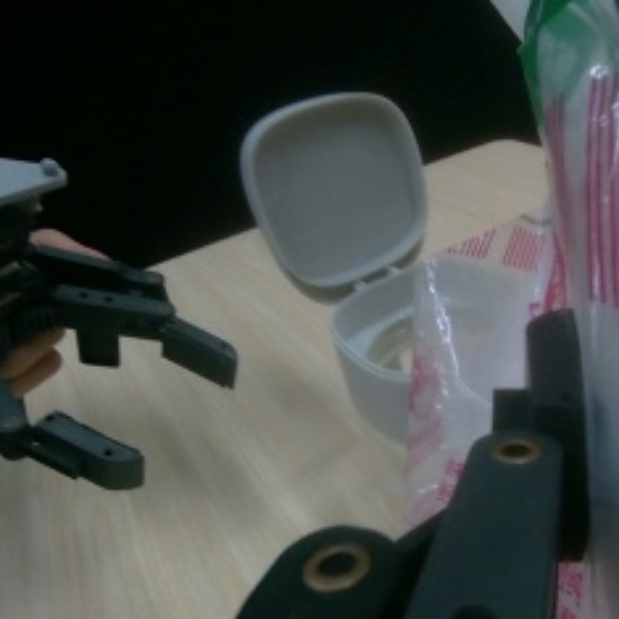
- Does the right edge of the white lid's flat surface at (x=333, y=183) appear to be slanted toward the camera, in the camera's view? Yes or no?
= no
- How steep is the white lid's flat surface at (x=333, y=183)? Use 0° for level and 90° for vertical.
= 90 degrees
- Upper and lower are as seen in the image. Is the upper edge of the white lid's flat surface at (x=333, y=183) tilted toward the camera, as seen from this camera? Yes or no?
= yes
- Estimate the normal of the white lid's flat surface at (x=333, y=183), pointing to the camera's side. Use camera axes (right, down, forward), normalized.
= (0.42, 0.36, -0.83)
